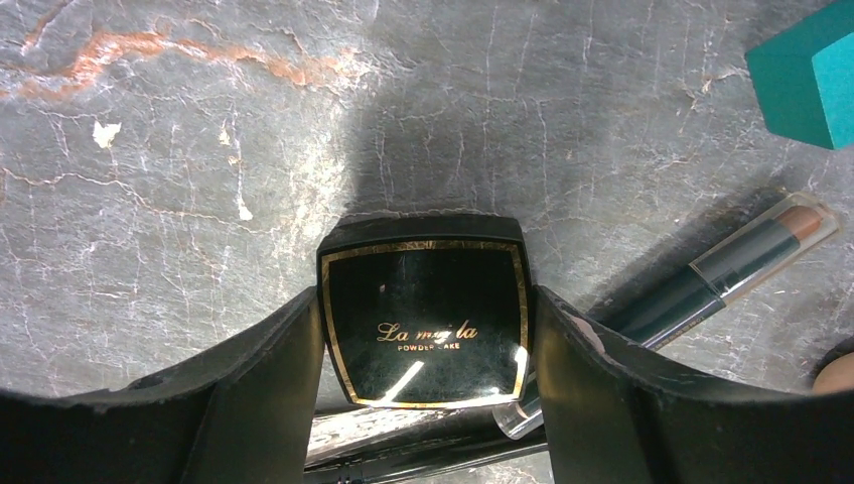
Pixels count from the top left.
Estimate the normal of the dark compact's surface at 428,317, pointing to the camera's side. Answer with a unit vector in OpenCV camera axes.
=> [-0.05, 0.34, -0.94]
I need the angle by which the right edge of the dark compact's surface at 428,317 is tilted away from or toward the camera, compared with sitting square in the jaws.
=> toward by 2 degrees
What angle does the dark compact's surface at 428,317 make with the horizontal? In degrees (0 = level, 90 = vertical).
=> 4 degrees
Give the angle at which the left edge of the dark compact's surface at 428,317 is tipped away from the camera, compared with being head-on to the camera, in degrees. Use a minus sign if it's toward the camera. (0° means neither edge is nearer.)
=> 3
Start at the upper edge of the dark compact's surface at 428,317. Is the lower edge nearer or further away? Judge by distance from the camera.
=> further away
